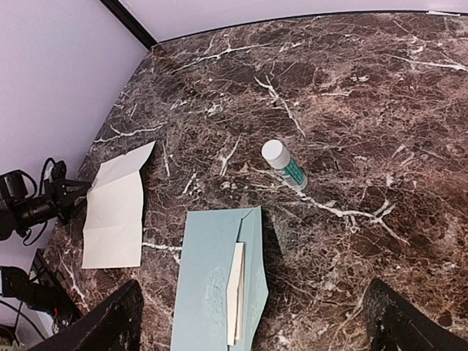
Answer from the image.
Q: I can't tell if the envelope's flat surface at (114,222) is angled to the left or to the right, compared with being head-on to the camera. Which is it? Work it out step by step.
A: Normal (right, down, forward): [-0.47, -0.37, -0.80]
Result: left
